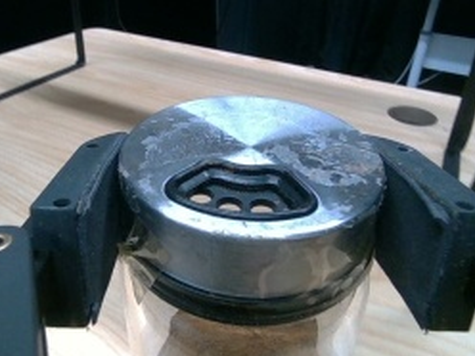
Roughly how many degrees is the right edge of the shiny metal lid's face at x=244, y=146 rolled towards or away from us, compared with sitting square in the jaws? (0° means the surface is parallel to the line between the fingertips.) 1° away from us
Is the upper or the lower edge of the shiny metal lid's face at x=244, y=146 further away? the upper edge
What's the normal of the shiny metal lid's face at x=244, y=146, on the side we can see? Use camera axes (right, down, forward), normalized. [0.07, -0.80, -0.59]
